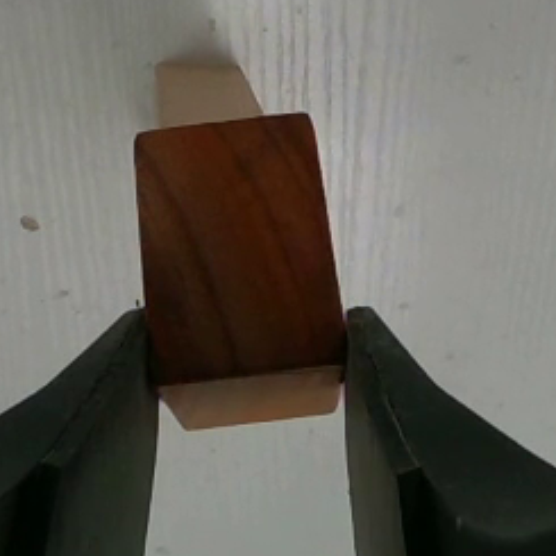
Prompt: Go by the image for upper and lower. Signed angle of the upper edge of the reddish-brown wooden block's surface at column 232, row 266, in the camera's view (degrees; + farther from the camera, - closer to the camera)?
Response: 14

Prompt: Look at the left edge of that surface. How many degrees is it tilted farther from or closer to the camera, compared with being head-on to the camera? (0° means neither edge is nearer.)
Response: 0 deg

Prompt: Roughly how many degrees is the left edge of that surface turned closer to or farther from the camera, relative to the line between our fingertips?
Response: closer by 3 deg

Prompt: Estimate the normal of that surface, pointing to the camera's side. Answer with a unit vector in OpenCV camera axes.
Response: x=0.04, y=-0.23, z=-0.97

